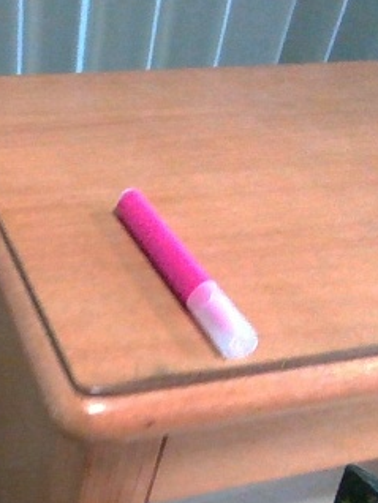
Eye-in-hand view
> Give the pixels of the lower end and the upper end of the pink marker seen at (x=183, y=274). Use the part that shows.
(x=247, y=355) and (x=120, y=195)
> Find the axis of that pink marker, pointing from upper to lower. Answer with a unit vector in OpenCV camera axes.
x=0.43, y=0.51, z=-0.75
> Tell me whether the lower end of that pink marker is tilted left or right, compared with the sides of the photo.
Right.
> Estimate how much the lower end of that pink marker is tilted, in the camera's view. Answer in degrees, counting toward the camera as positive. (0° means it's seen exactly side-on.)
48
